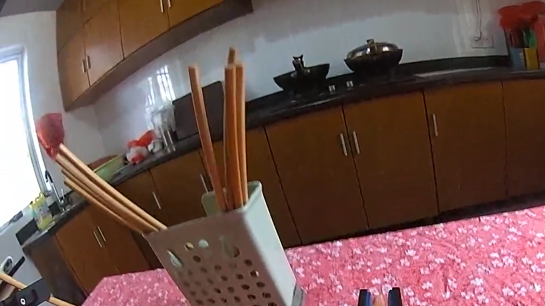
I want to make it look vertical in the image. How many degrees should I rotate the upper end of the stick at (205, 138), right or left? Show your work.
Ends: upper (193, 65); lower (224, 211)
Result: turn it right by 12°
